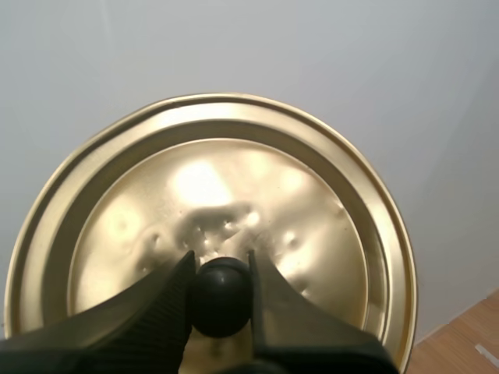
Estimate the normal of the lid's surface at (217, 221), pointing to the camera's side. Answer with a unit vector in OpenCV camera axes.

[0.03, -0.10, -0.99]

